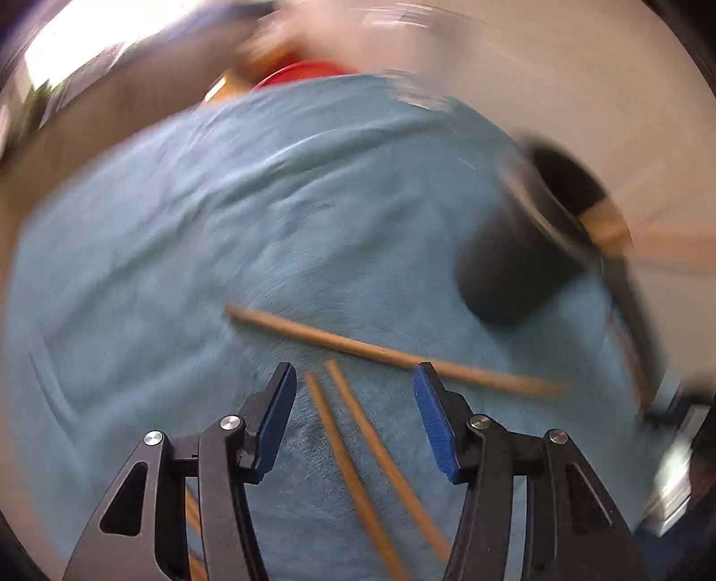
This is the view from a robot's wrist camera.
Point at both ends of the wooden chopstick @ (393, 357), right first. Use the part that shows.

(563, 392) and (224, 307)

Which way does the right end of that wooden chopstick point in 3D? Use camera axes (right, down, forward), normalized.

[0.96, 0.26, -0.01]

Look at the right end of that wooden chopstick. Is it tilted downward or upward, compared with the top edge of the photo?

Downward.

